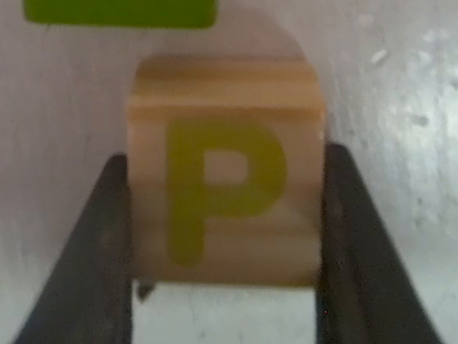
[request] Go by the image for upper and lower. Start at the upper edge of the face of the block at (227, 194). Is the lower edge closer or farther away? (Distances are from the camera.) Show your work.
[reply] Normal (right, down, forward): x=0.00, y=0.49, z=-0.87
Result: Farther away
